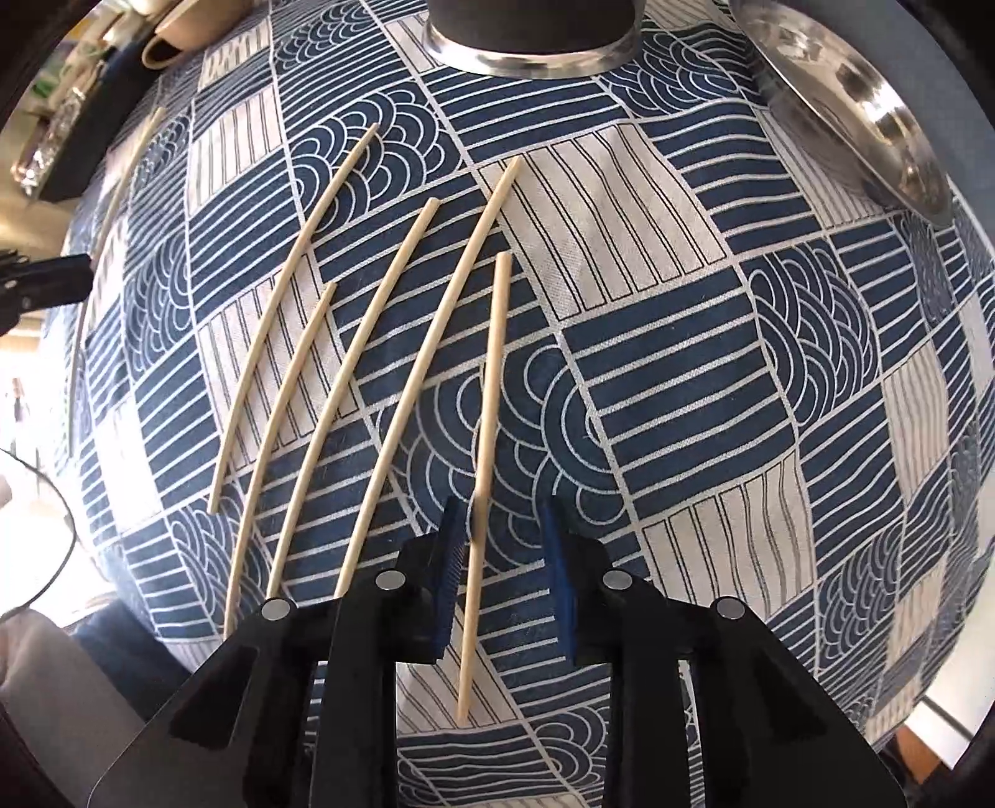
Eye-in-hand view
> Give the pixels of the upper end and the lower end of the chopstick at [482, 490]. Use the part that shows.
[505, 251] and [462, 725]
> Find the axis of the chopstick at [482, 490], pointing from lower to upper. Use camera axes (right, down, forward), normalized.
x=0.09, y=-1.00, z=0.00
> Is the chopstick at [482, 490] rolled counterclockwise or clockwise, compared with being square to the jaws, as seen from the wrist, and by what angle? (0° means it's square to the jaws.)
5° clockwise.
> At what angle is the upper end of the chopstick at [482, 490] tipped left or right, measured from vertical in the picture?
5° right.
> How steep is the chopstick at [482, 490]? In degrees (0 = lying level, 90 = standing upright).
0°.
